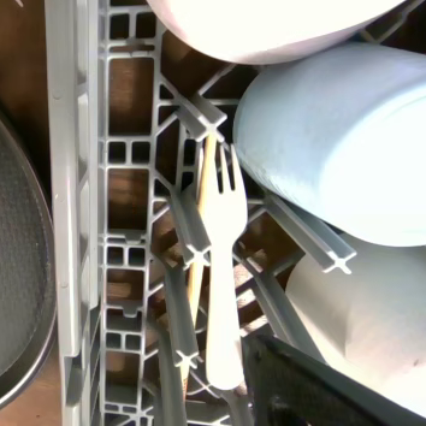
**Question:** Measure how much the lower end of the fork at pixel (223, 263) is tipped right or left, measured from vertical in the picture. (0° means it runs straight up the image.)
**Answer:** Left by 1 degree

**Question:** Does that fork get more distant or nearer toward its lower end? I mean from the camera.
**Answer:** More distant

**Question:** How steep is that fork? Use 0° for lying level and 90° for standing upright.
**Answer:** 2 degrees

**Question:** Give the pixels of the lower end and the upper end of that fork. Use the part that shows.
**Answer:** (221, 389) and (224, 144)

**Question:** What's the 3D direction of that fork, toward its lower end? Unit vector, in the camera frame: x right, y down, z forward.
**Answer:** [0.00, 0.92, 0.39]

